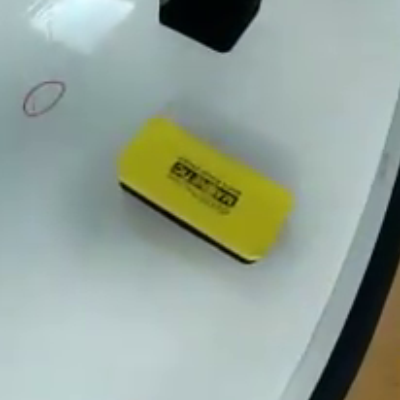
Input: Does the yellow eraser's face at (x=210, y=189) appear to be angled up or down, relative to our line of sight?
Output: up
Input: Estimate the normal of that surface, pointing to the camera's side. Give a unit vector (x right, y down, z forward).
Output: [0.08, -0.30, -0.95]
